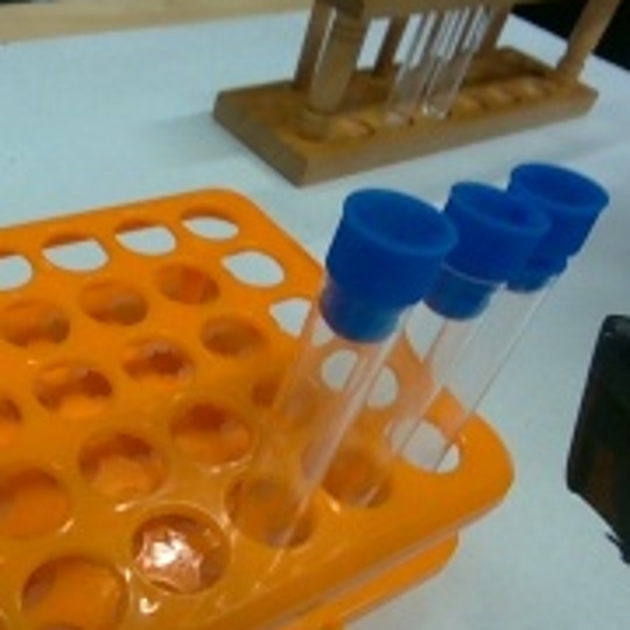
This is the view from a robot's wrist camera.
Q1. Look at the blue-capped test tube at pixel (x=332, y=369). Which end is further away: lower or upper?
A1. the lower end

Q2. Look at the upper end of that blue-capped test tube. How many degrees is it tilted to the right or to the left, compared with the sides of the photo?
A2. to the right by 24°

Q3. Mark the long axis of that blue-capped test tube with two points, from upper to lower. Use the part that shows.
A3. (x=409, y=196) and (x=256, y=538)

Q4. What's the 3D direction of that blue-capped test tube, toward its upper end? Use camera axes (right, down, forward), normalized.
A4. [0.28, -0.72, -0.64]

